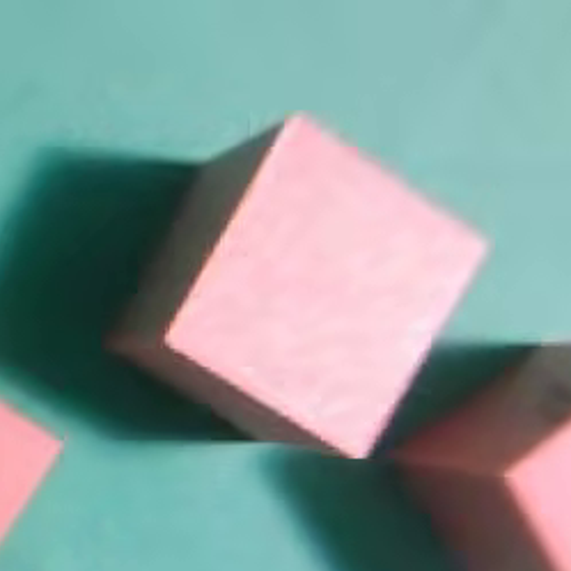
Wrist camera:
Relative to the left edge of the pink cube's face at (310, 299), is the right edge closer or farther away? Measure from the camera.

Farther away

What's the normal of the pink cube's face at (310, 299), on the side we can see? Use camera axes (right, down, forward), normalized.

(0.37, -0.03, -0.93)

